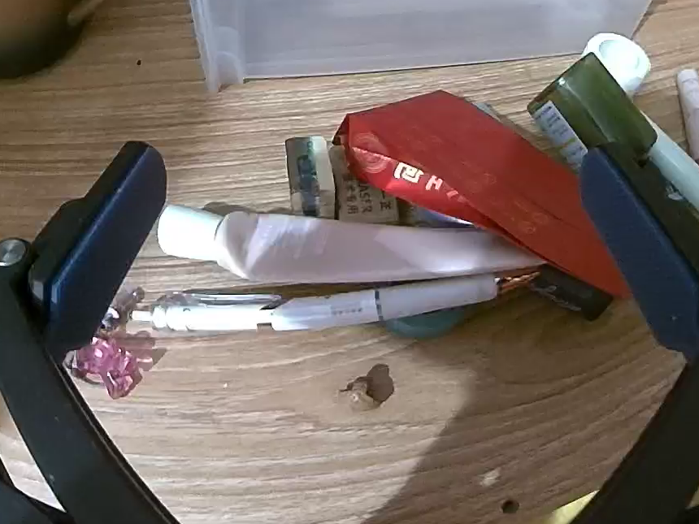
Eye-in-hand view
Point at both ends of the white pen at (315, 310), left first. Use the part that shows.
(129, 311) and (499, 283)
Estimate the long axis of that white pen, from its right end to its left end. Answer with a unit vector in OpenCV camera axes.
(-0.98, 0.13, 0.13)
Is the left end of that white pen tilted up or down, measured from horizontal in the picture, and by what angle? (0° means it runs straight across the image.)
Down by 4 degrees
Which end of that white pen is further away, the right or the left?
The left end
